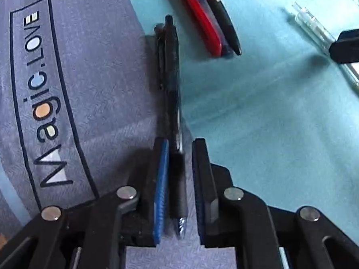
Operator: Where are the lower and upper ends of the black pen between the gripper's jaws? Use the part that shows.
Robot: (182, 237) and (166, 15)
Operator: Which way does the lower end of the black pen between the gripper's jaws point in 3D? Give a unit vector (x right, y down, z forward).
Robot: [0.08, 0.97, -0.24]
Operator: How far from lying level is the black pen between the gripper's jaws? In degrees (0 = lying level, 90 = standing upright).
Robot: 1°
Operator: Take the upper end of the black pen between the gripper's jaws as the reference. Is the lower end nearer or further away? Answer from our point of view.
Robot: nearer
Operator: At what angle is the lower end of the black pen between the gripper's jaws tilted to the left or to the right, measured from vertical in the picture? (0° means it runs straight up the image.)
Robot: 4° right
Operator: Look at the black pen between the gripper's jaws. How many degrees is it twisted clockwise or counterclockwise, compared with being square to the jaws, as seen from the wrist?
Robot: 6° CCW
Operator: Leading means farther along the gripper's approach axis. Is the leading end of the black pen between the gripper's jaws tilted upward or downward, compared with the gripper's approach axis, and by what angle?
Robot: 49° up
